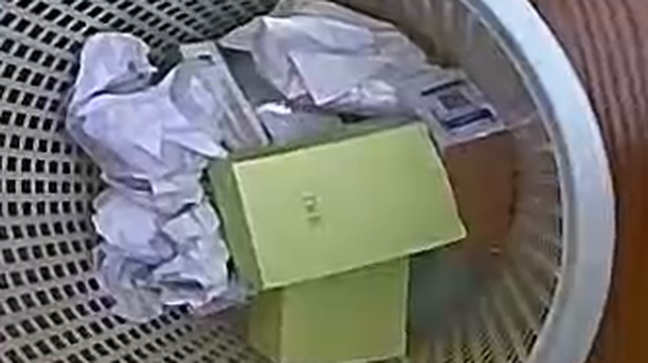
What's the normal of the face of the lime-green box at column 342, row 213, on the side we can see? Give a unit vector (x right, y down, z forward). x=0.27, y=0.04, z=-0.96
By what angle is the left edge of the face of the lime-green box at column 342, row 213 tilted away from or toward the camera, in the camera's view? Toward by 16 deg.
